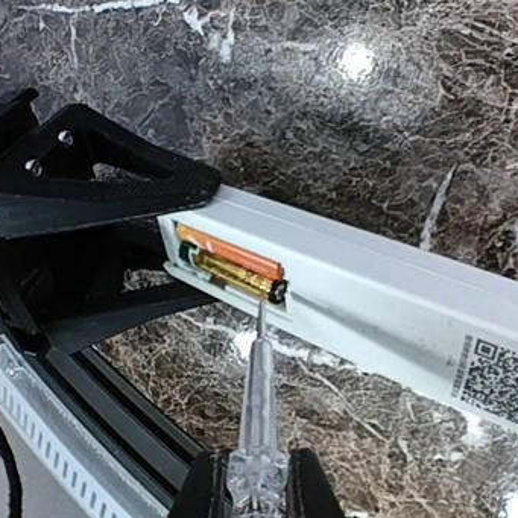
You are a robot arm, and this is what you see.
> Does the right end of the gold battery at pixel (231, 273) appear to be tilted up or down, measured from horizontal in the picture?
Down.
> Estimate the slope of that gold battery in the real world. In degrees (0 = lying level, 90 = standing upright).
5°.
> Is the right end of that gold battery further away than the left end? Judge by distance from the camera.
No.
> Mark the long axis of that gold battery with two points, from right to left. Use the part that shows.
(284, 297) and (178, 249)
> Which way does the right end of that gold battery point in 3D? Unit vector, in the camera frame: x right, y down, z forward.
(0.75, 0.31, -0.58)
